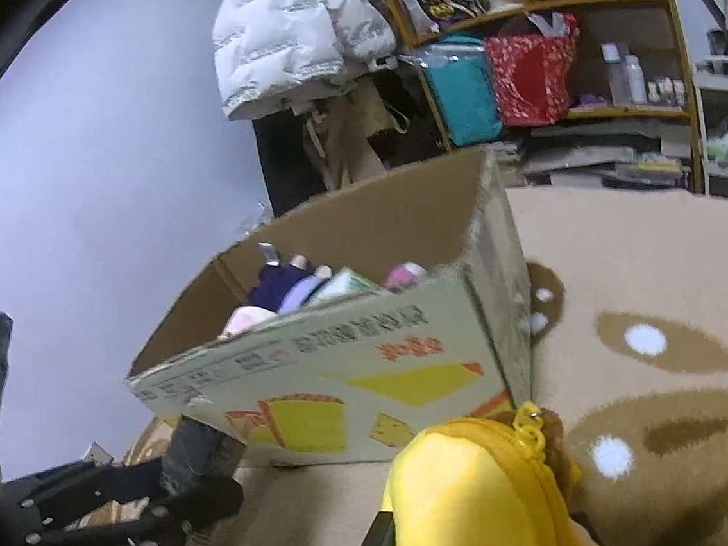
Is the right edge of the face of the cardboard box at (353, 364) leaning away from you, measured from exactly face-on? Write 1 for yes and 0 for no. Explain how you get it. Normal (right, down, forward): [-0.25, 0.58, -0.78]
Result: 0
